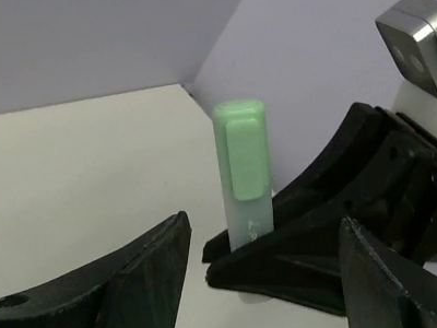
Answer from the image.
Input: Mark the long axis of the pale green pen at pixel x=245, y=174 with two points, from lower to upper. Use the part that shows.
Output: x=253, y=248 and x=237, y=100
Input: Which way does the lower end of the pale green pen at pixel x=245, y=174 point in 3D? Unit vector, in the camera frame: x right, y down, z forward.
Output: [0.12, 0.82, 0.55]
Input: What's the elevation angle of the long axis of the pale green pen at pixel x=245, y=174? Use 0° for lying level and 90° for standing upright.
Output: 53°.
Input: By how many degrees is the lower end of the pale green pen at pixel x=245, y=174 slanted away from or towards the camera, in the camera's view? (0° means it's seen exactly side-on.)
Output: Away by 37°.
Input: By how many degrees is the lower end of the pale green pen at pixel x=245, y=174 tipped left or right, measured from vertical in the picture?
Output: Right by 6°.
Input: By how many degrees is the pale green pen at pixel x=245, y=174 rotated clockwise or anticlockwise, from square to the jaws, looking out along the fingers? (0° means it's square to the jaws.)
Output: Anticlockwise by 3°.
